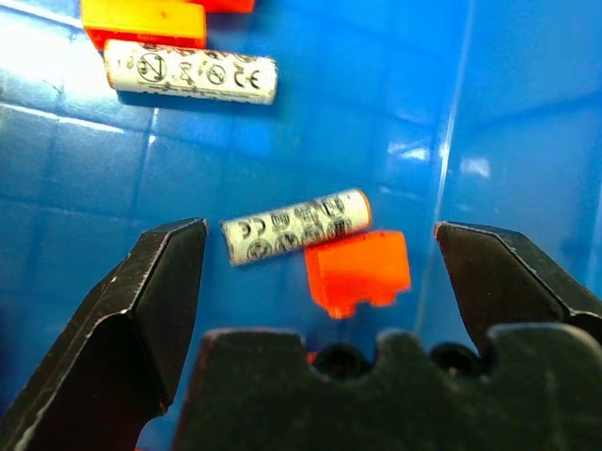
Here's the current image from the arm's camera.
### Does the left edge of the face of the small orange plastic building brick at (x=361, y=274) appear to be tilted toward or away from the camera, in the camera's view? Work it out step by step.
Normal (right, down, forward): x=0.25, y=-0.01, z=-0.97
Result: Toward

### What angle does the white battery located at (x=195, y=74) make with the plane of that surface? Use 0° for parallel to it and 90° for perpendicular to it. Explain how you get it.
Ends: right (x=276, y=84); left (x=105, y=63)
Axis, left to right (right, down, forward): x=0.95, y=0.01, z=0.31
Other normal: x=0.25, y=-0.01, z=-0.97
Result: 3°

